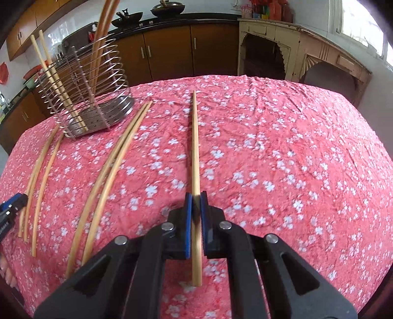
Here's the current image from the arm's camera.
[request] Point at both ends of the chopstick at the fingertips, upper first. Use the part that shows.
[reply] (x=194, y=90) and (x=197, y=286)
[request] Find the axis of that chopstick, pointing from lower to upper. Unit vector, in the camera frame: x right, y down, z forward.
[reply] x=-0.01, y=-0.80, z=0.61
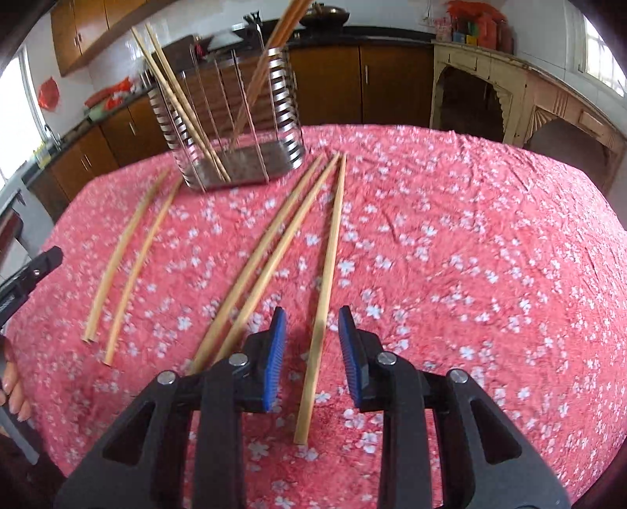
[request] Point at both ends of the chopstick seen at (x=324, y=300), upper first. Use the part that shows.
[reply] (x=344, y=154) and (x=299, y=444)
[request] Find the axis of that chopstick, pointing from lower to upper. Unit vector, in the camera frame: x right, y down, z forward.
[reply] x=0.16, y=-0.78, z=0.60
